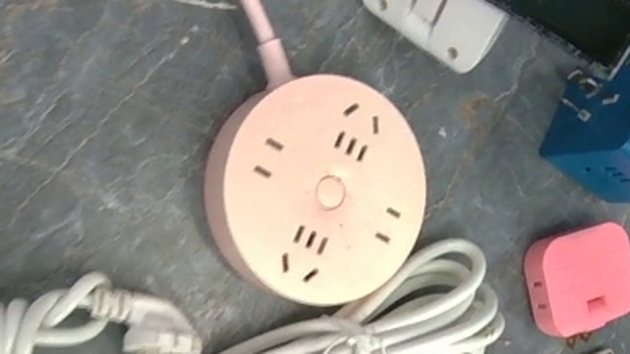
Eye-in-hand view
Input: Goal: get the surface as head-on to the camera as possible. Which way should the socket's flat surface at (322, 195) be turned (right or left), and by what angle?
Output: Turn it left by 26 deg
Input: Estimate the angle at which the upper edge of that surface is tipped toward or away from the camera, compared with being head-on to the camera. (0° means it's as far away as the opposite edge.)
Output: Away from the camera by 2 deg
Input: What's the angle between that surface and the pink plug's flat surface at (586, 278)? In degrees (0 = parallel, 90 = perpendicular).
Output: 5 deg
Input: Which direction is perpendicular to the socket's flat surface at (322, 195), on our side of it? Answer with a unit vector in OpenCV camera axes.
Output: x=0.42, y=-0.06, z=-0.90
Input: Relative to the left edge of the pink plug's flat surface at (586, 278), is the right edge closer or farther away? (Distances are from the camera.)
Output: Farther away
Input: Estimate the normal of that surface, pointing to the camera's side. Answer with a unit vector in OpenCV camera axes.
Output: x=0.39, y=-0.14, z=-0.91
